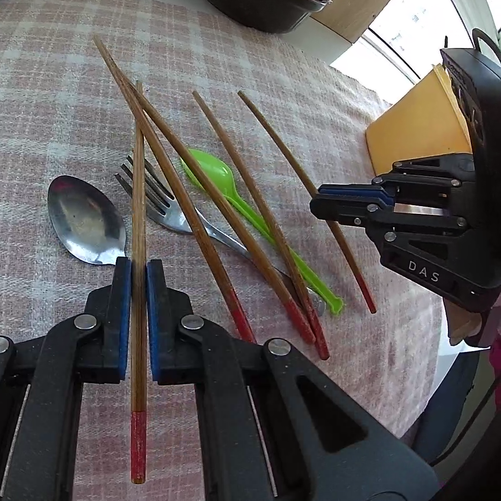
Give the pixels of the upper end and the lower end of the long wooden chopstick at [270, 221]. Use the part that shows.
[193, 91] and [326, 359]
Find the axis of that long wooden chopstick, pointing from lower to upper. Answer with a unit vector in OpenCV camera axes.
(-0.45, -0.88, -0.12)
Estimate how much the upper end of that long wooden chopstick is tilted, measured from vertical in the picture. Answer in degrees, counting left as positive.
26
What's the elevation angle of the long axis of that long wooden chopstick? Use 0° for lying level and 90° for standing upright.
1 deg
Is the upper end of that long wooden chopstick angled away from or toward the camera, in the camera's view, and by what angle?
5 deg toward the camera
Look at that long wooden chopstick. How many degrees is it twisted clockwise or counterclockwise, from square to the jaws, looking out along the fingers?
29 deg counterclockwise
